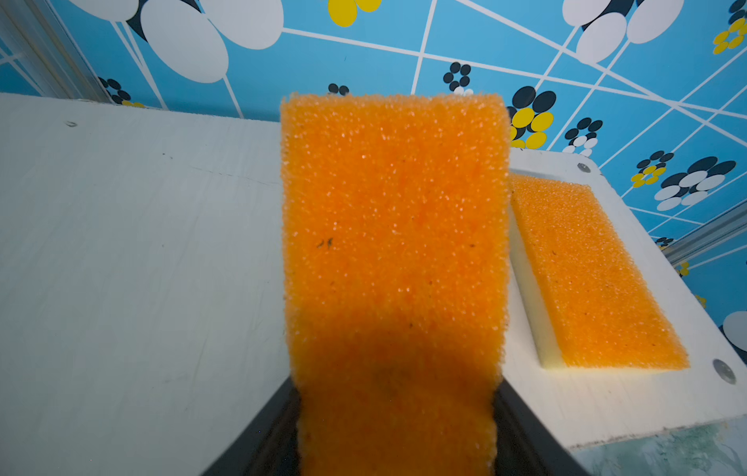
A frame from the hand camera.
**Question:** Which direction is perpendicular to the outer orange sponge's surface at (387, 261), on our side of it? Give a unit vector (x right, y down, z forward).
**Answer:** x=-0.03, y=0.07, z=-1.00

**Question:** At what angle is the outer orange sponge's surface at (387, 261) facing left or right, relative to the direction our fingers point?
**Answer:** right by 2°

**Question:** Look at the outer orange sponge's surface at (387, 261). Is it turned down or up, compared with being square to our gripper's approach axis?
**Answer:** up

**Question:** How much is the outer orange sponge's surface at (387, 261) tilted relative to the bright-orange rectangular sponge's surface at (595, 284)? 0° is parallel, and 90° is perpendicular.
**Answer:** 38°

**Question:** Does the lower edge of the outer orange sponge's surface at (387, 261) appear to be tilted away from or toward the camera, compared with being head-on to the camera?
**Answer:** away

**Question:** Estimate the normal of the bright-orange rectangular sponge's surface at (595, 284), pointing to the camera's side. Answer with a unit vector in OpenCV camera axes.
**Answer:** x=0.13, y=-0.54, z=-0.83

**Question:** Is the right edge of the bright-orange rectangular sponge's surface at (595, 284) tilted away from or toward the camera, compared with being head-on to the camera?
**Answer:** away

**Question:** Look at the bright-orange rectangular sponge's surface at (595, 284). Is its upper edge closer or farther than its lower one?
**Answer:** farther

